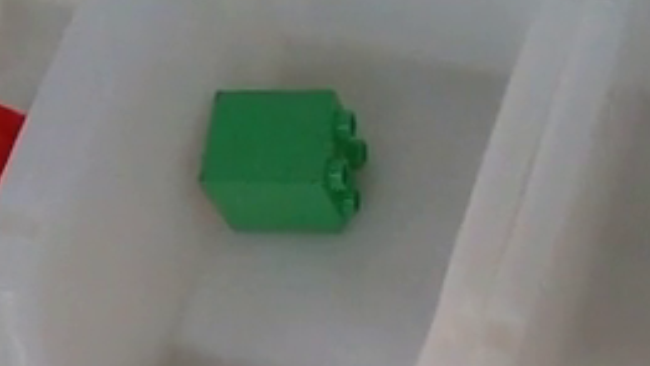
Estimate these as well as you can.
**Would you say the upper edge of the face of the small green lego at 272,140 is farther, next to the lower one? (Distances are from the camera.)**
Yes.

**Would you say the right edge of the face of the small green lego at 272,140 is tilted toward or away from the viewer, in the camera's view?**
Toward.

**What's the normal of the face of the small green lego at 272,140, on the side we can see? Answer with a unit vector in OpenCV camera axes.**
(-0.23, -0.47, -0.85)

